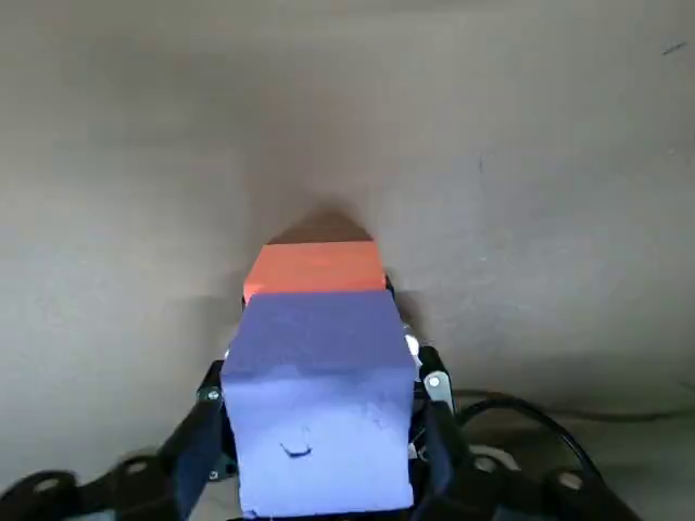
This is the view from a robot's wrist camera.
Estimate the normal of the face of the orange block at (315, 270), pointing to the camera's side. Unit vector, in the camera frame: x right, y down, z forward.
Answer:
[0.00, -0.95, -0.33]
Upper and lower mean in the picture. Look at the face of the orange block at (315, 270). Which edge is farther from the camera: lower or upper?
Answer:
upper
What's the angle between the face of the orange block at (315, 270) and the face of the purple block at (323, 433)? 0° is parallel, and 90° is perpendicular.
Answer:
89°
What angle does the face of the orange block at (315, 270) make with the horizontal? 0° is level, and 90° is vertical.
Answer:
89°
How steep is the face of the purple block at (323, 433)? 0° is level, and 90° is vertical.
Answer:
2°
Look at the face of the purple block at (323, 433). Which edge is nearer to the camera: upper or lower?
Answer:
upper
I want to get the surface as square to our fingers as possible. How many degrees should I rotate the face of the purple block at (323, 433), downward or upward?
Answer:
turn it 12° up
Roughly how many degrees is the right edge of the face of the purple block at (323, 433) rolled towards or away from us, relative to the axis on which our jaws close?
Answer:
2° away
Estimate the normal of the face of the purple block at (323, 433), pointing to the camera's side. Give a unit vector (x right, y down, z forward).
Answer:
[0.03, 0.32, -0.95]
